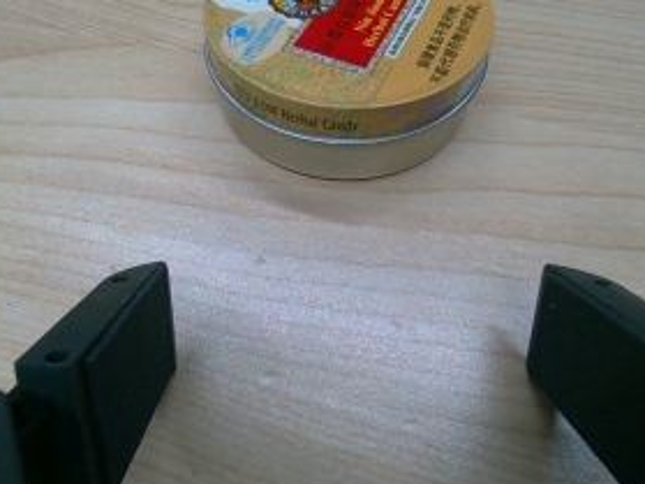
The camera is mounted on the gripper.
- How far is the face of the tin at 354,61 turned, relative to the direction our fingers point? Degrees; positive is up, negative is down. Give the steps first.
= Normal (right, down, forward): (0.01, -0.51, -0.86)
Fingers: (-0.03, -0.24, 0.97)
Result: 44
